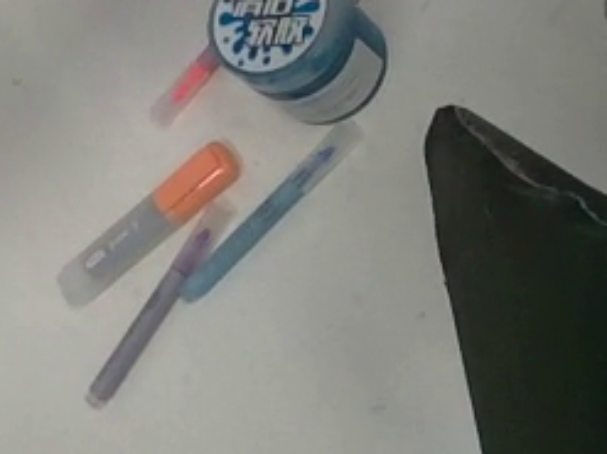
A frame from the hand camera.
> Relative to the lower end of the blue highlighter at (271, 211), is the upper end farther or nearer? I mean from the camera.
Nearer.
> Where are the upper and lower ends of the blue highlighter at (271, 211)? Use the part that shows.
(356, 125) and (183, 299)
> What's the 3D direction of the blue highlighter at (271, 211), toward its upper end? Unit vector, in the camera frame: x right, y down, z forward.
x=0.70, y=-0.70, z=-0.14
